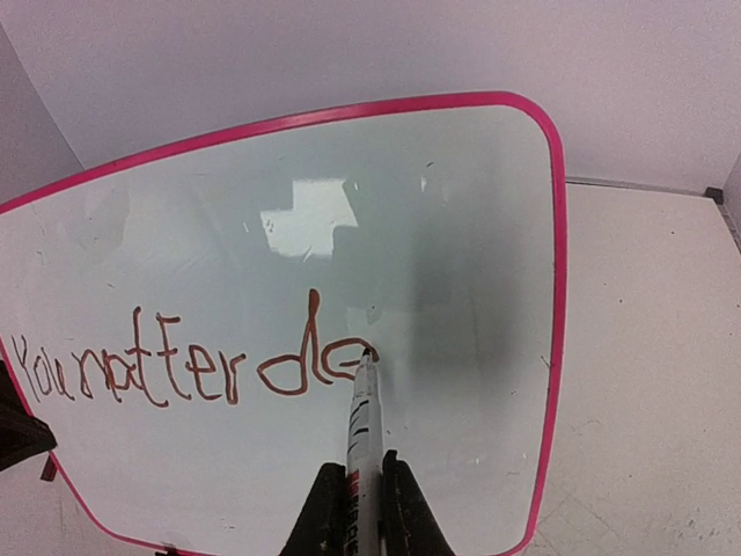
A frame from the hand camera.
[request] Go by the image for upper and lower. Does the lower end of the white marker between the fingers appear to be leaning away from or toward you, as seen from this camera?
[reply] Toward
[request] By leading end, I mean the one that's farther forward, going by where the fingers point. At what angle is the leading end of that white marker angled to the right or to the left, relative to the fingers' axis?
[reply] 1 deg right
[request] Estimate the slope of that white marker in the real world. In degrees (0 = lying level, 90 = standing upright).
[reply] 43 deg
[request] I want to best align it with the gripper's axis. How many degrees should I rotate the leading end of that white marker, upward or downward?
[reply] Turn it 18 deg up
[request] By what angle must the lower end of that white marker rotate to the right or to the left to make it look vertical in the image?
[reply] Turn it 1 deg right
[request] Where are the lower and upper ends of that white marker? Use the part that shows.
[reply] (x=364, y=555) and (x=366, y=349)
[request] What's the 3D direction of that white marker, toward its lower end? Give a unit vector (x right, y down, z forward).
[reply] [0.01, 0.15, -0.99]
